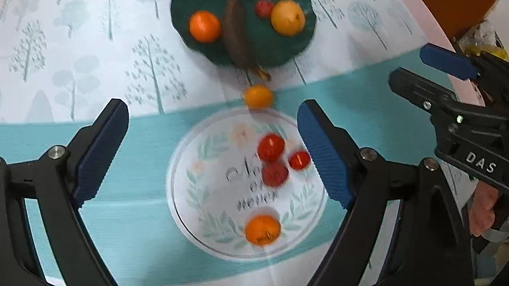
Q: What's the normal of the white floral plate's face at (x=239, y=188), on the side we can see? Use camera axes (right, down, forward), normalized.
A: (0.21, -0.21, -0.95)
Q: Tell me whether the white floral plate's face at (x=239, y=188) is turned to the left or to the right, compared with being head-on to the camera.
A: Right
